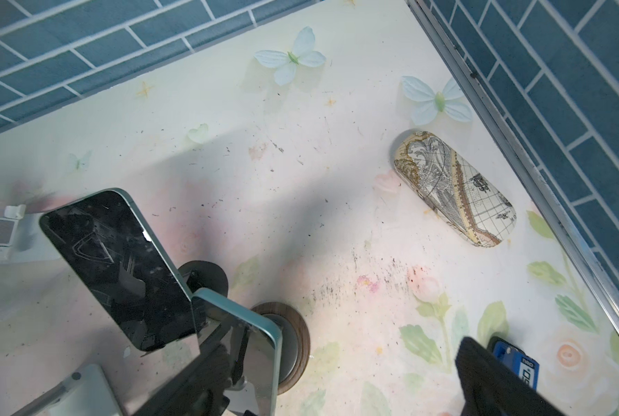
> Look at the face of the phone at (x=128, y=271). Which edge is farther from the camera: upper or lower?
lower
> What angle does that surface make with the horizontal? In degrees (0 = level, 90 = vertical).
35 degrees
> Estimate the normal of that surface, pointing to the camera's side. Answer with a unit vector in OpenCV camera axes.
[0.05, 0.25, -0.97]
